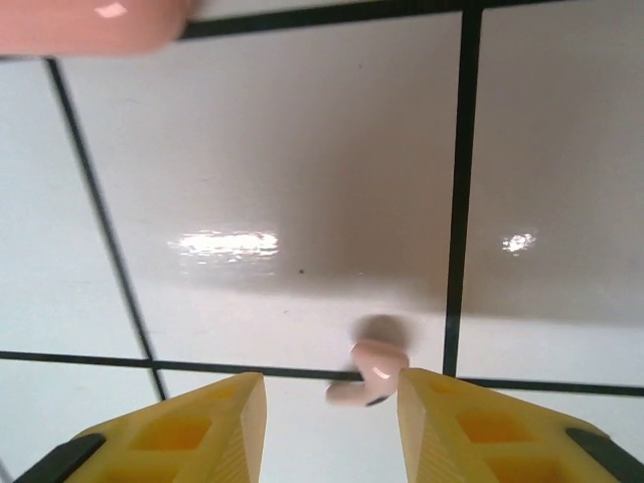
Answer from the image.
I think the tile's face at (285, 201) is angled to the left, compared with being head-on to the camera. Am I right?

yes

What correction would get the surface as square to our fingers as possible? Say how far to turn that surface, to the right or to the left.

turn it 9 degrees to the right

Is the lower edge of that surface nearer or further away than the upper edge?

further away

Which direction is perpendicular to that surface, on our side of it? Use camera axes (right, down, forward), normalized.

(-0.17, 0.42, -0.89)

